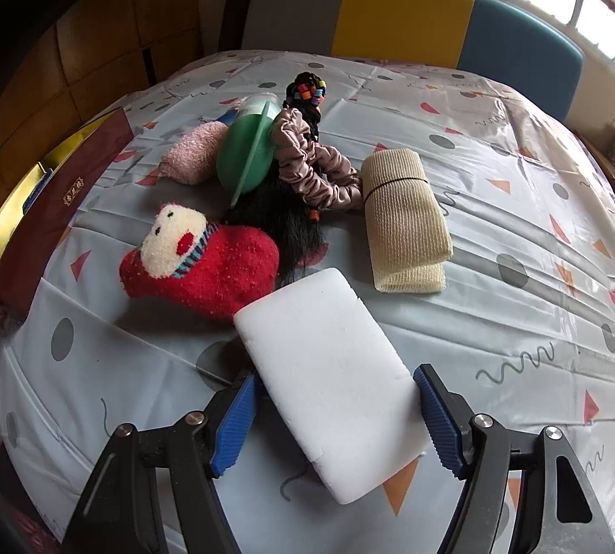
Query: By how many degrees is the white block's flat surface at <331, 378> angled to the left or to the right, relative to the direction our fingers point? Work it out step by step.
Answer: Normal (right, down, forward): (-0.02, -0.51, -0.86)
Fingers: (0.11, -0.18, 0.98)
Result: 6° right
